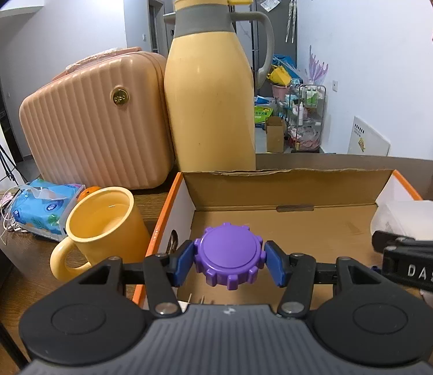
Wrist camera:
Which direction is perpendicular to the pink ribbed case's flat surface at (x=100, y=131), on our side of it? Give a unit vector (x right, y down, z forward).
x=-0.02, y=0.58, z=-0.81
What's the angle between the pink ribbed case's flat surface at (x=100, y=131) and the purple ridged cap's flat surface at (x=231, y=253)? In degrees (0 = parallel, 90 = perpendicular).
86°
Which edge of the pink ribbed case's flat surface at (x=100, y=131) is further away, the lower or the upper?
lower
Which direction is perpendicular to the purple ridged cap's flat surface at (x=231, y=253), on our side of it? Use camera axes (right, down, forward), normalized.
x=-0.03, y=-0.77, z=-0.64
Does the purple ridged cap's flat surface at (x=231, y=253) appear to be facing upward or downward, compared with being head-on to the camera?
up
